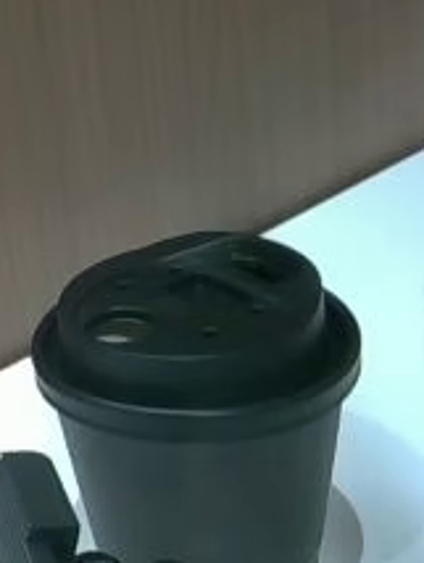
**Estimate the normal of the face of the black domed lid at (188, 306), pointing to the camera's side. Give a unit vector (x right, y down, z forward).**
x=-0.10, y=-0.86, z=-0.50

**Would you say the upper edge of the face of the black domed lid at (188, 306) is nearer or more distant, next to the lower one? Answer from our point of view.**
more distant

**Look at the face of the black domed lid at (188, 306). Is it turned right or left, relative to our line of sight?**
left

